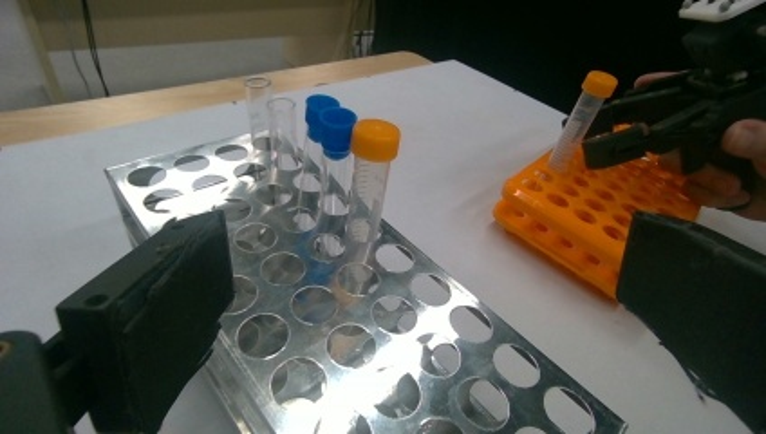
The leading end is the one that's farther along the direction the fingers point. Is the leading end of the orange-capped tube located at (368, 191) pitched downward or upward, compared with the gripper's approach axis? down
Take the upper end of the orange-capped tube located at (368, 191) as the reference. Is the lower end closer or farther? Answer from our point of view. farther
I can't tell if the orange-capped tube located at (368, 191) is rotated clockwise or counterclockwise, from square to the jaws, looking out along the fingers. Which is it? CW
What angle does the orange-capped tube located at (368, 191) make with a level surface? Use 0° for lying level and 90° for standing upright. 87 degrees
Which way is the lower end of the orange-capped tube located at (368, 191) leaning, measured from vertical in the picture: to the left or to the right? left
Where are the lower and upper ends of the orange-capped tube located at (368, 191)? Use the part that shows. (357, 261) and (379, 119)
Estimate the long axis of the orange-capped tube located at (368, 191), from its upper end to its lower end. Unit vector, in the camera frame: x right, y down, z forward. [-0.15, 0.78, 0.61]
